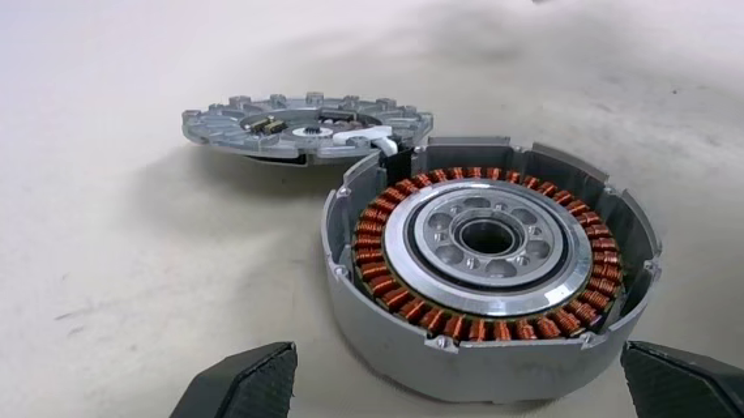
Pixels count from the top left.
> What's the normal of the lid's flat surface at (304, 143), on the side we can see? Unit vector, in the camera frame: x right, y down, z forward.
[0.02, -0.92, -0.39]
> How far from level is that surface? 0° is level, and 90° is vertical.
14 deg
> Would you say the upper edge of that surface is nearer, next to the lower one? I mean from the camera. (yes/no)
no
